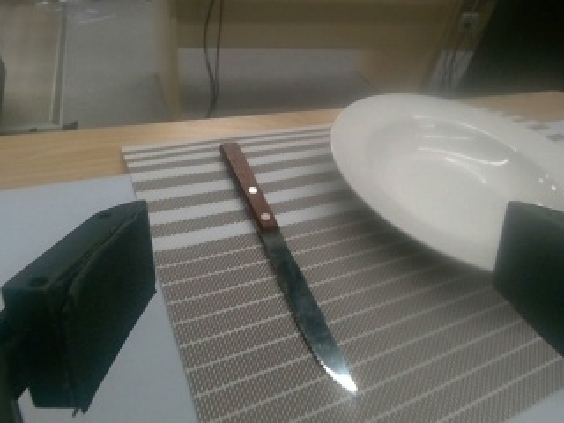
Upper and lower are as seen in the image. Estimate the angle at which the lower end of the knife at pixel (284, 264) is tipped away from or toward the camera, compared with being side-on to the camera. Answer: toward the camera by 34°
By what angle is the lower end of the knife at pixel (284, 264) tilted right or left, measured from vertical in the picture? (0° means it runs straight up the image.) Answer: right by 25°
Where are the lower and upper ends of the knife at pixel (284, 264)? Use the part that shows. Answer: (347, 396) and (227, 143)
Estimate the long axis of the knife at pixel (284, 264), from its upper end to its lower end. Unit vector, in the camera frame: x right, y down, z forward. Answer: (0.37, 0.70, -0.61)
